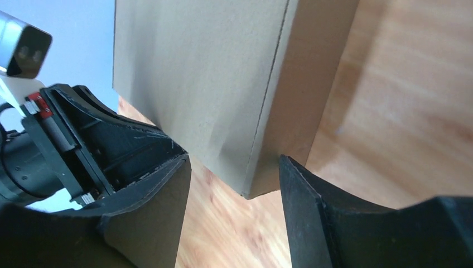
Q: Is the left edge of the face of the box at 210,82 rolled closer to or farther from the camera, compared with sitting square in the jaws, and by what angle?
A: 46° farther
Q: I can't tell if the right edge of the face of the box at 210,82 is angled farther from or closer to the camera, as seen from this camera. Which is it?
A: closer
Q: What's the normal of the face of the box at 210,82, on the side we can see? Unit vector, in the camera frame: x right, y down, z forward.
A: (-0.72, 0.11, -0.68)
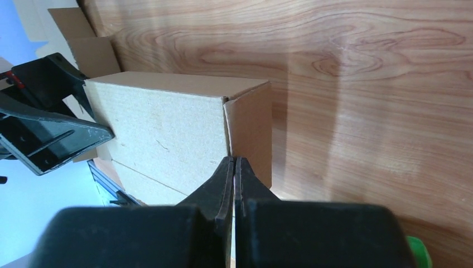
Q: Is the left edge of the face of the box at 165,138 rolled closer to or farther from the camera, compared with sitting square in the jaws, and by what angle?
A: 36° farther
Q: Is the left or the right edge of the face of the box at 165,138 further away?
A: left
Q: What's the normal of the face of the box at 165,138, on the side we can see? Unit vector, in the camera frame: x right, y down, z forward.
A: (-0.58, 0.38, -0.72)
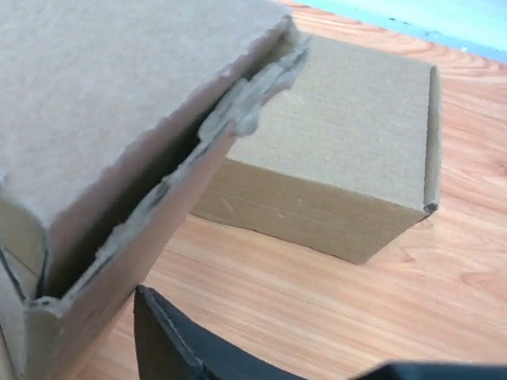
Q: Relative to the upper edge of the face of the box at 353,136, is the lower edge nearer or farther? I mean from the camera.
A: nearer
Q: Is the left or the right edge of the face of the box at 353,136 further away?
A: right
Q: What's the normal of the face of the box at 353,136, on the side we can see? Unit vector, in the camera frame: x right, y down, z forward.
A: (0.35, -0.46, -0.82)
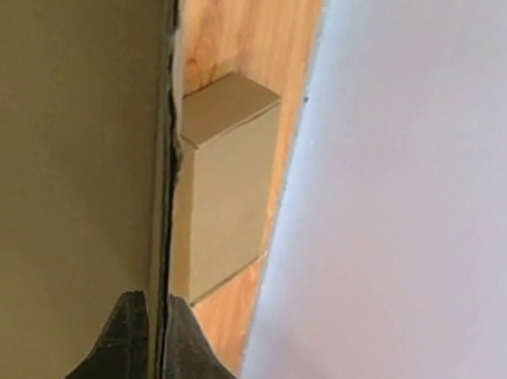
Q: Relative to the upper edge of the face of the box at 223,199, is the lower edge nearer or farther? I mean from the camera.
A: farther
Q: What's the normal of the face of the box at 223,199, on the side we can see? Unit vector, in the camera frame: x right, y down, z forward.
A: (0.72, 0.50, -0.49)
